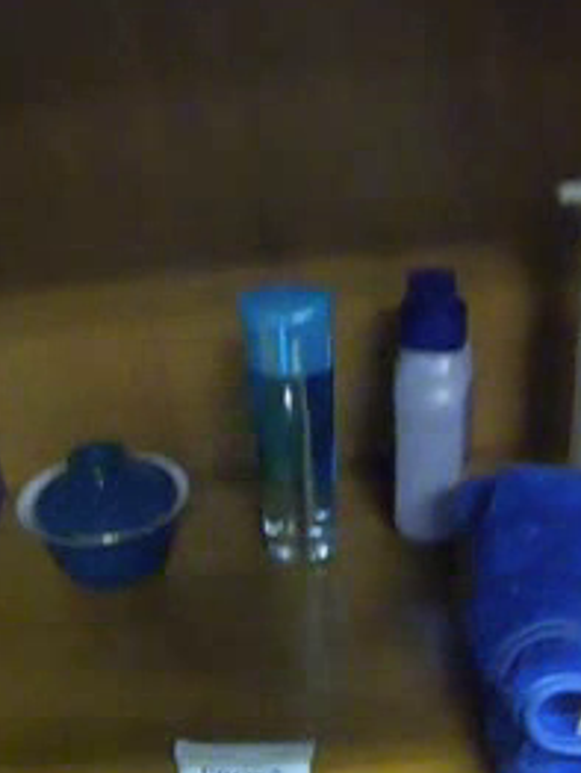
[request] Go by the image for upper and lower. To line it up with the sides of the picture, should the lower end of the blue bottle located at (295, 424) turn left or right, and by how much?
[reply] Turn it left by 3°
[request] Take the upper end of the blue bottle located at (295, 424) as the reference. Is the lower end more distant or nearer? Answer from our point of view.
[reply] More distant
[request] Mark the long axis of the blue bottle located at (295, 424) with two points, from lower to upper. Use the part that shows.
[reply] (300, 562) and (285, 286)
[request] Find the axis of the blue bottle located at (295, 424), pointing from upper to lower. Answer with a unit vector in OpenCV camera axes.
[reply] [0.04, 0.87, 0.49]
